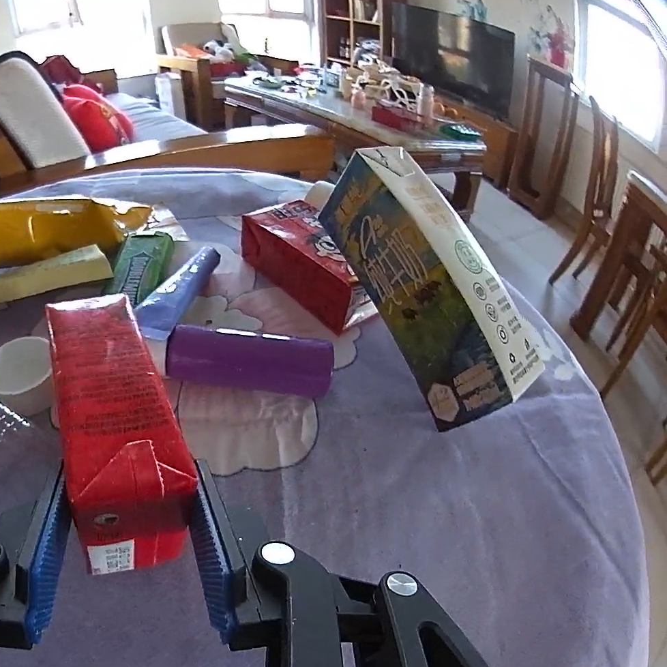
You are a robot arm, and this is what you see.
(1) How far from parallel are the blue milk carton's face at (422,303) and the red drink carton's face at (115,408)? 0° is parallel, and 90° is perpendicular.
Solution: 84 degrees
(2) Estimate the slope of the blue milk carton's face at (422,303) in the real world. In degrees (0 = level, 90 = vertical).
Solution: 90 degrees
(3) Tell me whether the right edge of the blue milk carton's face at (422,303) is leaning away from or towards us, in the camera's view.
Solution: towards
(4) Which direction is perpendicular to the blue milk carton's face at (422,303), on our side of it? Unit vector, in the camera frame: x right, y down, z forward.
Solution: [-0.72, 0.32, -0.61]
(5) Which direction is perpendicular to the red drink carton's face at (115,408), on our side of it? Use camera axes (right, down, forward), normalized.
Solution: [0.29, -0.76, -0.58]
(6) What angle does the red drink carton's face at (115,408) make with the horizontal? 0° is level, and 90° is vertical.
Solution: 6 degrees
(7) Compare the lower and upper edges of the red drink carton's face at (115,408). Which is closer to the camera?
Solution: lower
